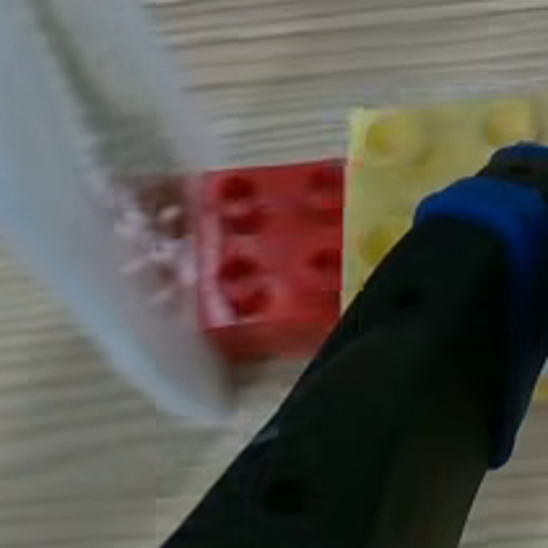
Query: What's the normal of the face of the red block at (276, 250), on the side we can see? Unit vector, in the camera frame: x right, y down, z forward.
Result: x=-0.36, y=-0.21, z=-0.91
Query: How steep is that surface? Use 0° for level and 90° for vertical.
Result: 6°
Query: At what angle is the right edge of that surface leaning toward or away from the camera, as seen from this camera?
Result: 22° toward
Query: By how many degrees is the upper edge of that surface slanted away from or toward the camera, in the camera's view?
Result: 14° away
